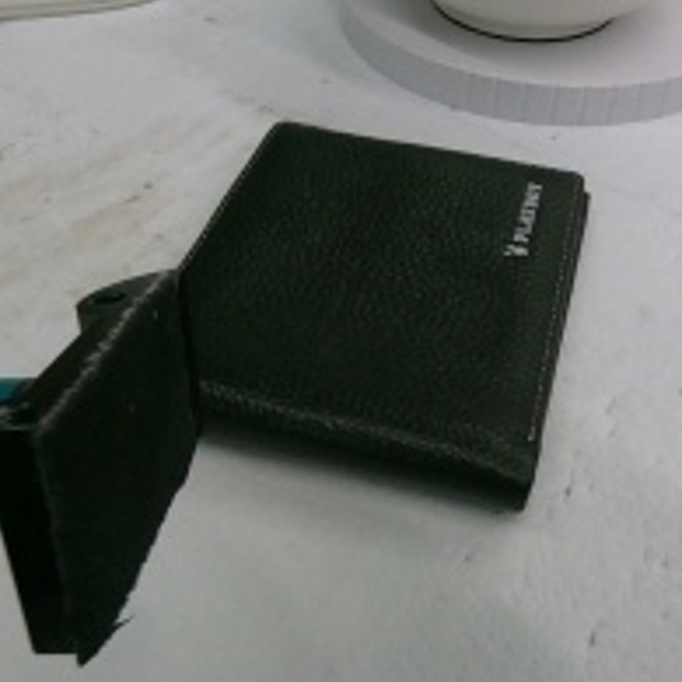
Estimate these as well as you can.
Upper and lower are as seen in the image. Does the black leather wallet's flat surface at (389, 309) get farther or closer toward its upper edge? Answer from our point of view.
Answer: Farther
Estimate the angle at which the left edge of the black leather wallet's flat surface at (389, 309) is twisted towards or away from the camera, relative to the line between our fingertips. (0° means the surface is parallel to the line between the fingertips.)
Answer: 1° towards the camera
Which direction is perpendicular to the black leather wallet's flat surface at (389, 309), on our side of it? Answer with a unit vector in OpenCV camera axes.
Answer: [-0.04, -0.67, -0.74]
